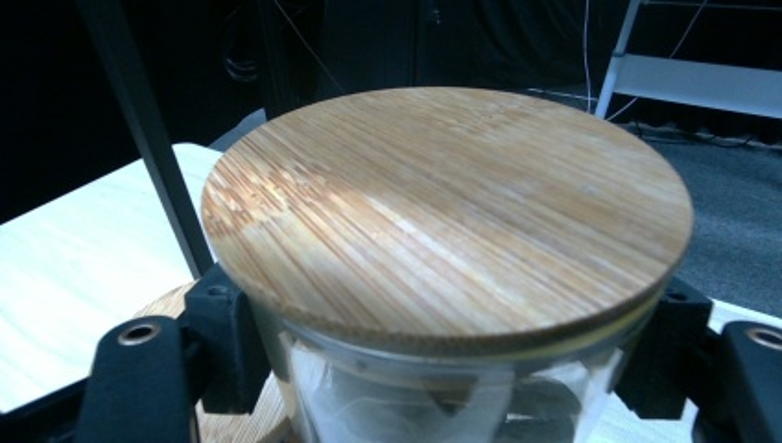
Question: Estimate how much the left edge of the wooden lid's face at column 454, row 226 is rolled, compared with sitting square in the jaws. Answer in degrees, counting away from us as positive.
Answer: 3

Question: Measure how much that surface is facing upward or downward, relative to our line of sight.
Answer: up by 51 degrees

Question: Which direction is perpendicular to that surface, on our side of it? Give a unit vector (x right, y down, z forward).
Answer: [-0.04, -0.78, -0.62]

